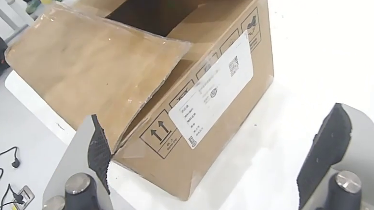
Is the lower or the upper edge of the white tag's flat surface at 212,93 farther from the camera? The lower edge
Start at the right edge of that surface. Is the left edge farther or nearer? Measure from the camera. Nearer
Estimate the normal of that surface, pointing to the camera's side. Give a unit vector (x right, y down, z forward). [0.67, 0.42, -0.61]
